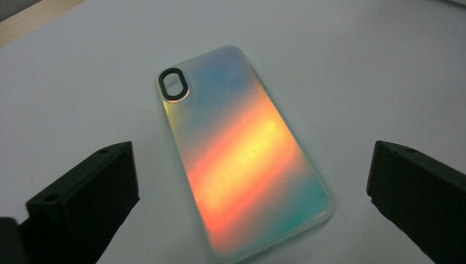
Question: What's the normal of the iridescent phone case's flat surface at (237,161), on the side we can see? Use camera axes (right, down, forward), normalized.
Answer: [-0.09, -0.48, -0.87]

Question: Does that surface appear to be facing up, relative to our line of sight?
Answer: Yes.

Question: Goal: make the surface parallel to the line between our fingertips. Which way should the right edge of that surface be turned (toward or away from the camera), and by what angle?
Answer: Turn it away from the camera by 5°.

